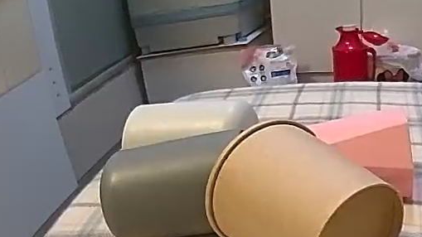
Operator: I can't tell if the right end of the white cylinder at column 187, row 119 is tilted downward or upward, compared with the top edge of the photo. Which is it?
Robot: up
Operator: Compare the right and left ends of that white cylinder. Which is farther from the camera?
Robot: left
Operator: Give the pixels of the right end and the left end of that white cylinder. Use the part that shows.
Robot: column 256, row 109 and column 119, row 131
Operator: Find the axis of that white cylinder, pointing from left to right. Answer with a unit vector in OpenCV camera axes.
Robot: x=0.95, y=-0.12, z=-0.27
